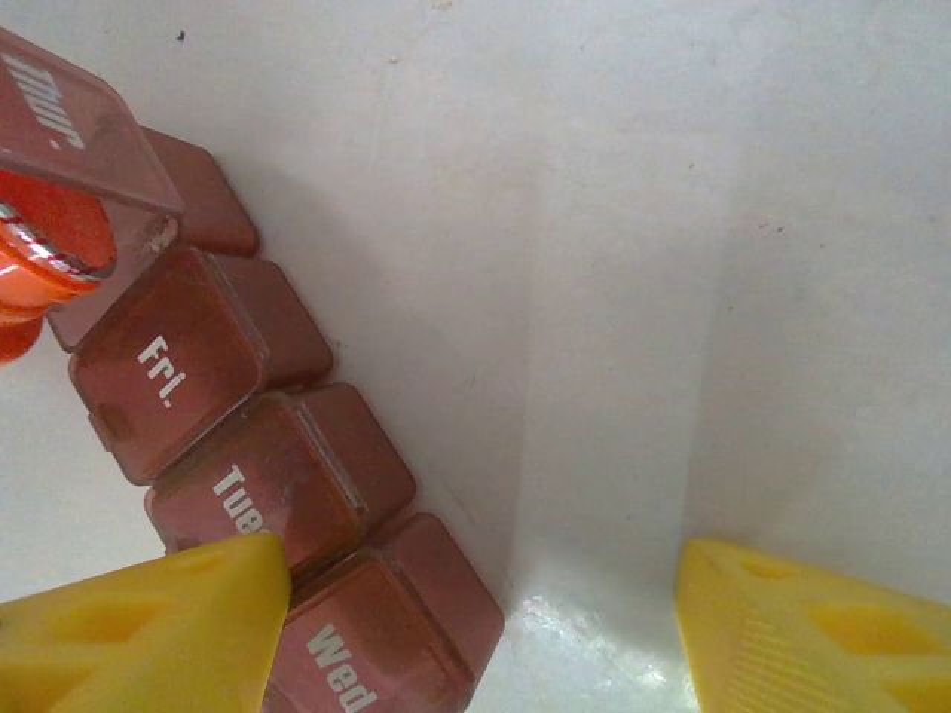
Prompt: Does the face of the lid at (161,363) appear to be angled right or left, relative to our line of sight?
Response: left

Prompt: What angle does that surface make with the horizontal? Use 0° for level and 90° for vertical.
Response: 3 deg

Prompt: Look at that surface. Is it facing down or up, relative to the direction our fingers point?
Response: up

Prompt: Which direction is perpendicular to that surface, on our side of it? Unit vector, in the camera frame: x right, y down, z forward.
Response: (-0.29, 0.08, -0.95)

